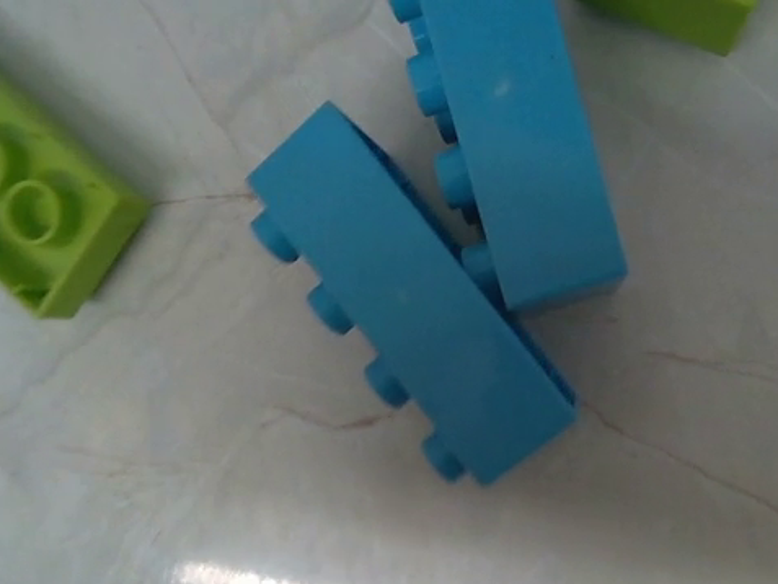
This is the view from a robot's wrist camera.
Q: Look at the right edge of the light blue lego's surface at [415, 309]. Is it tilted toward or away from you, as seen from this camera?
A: Toward
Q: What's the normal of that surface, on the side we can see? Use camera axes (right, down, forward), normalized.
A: (-0.27, -0.07, -0.96)
